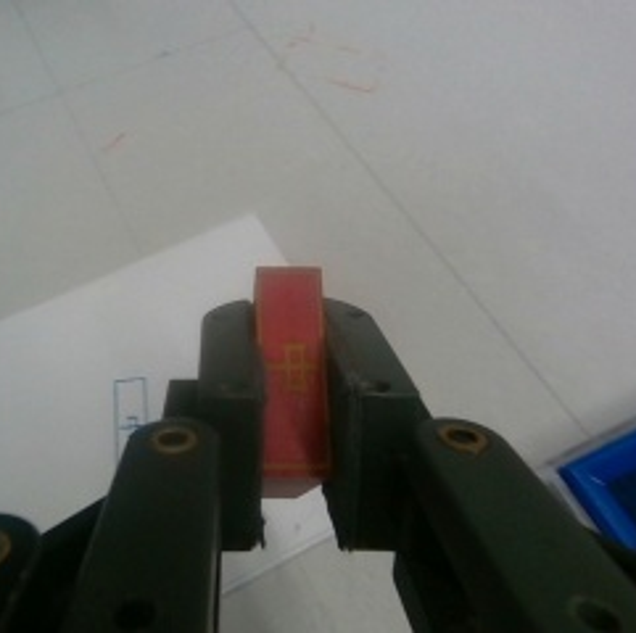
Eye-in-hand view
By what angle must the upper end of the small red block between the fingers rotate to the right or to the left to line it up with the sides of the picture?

Turn it 4 degrees to the right.

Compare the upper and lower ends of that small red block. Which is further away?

The upper end.

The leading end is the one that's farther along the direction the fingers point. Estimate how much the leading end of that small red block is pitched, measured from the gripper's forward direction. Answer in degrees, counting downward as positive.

-50

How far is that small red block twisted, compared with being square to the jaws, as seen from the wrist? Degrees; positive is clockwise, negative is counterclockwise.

-2

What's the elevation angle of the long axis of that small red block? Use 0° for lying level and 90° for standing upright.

7 degrees.

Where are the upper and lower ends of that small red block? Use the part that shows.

(286, 266) and (299, 484)

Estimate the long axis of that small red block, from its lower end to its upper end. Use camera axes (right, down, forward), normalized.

(-0.08, -0.92, 0.37)

